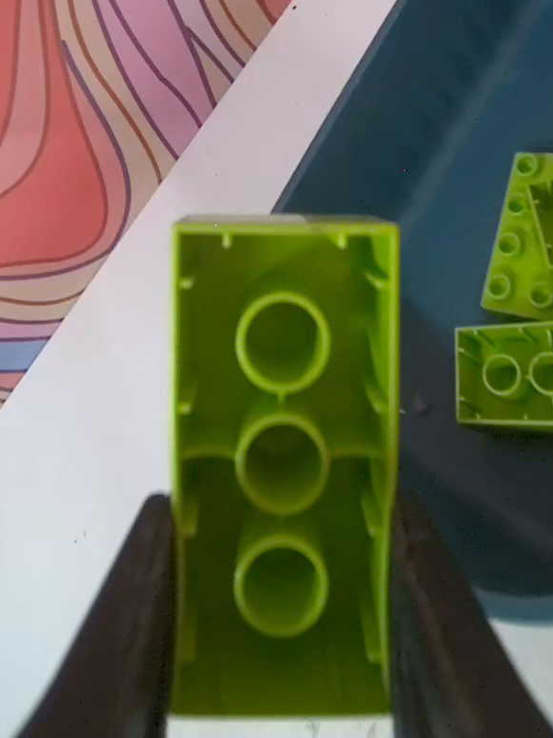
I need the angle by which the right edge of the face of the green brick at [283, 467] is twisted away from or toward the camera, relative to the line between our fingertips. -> away by 1°
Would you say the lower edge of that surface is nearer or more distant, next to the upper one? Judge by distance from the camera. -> more distant
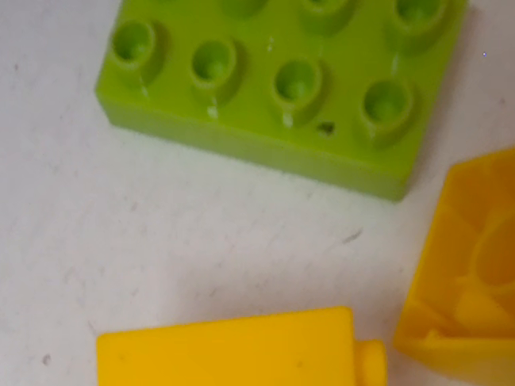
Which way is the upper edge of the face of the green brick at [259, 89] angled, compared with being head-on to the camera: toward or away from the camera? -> away
